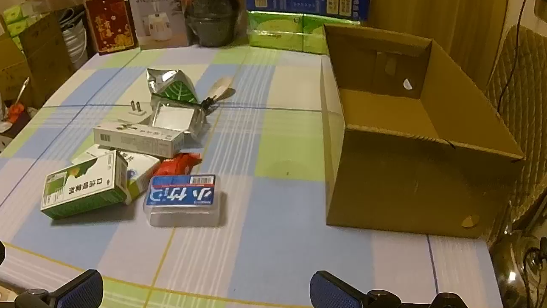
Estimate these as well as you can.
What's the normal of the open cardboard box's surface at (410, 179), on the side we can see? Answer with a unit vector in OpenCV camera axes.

x=-0.10, y=0.61, z=-0.78

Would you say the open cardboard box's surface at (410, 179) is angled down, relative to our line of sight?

Yes

